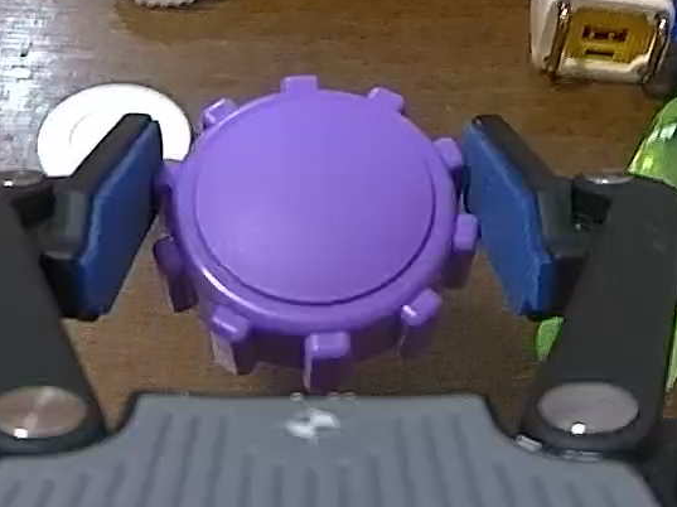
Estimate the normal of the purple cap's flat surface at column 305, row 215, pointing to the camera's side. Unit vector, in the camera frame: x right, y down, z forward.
x=0.03, y=-0.43, z=-0.90

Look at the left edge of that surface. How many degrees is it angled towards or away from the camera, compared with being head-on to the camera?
0°

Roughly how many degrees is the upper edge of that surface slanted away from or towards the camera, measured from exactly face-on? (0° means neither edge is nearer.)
28° away

